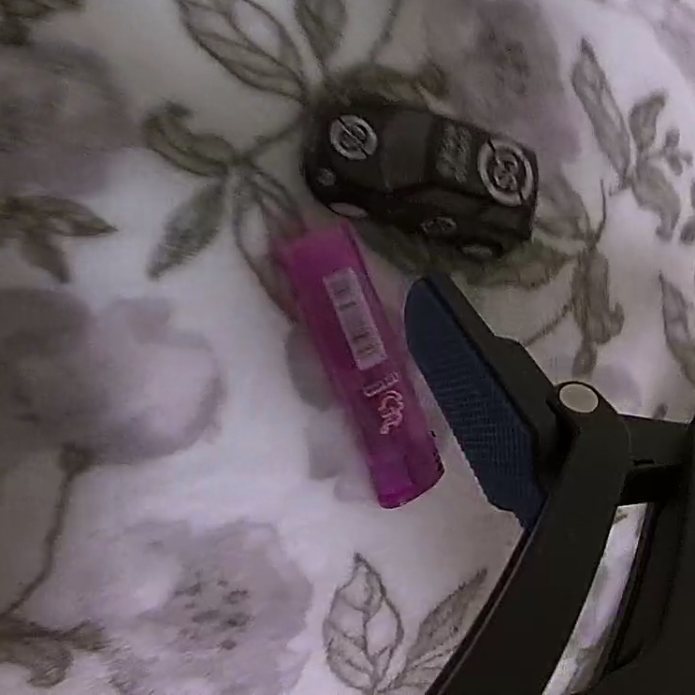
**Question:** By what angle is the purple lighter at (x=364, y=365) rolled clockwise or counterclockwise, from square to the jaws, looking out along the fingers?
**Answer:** 28 degrees counterclockwise

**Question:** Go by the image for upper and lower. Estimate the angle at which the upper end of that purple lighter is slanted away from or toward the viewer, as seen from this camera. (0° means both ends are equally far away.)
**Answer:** 15 degrees toward the viewer

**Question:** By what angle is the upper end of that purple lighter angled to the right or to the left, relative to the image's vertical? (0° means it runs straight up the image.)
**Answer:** 24 degrees to the left

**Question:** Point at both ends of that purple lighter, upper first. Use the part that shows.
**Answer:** (x=303, y=232) and (x=421, y=497)

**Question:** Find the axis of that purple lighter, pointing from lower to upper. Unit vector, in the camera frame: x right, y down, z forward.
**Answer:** [-0.41, -0.89, -0.20]

